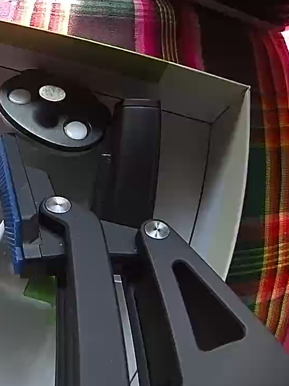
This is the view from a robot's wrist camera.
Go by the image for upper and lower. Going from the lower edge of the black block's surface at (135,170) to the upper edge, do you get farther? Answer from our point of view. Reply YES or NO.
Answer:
YES
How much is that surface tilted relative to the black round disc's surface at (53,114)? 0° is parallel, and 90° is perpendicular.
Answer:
16°.
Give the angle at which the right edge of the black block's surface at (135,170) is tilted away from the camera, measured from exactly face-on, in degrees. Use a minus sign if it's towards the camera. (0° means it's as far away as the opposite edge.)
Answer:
14
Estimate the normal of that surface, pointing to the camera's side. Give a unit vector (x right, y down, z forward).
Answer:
(0.27, -0.18, -0.95)
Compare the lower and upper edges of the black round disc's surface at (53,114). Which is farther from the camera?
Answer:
Upper.
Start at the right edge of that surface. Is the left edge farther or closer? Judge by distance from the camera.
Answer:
Closer.
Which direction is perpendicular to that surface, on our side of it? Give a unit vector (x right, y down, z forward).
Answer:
(0.39, -0.39, -0.83)
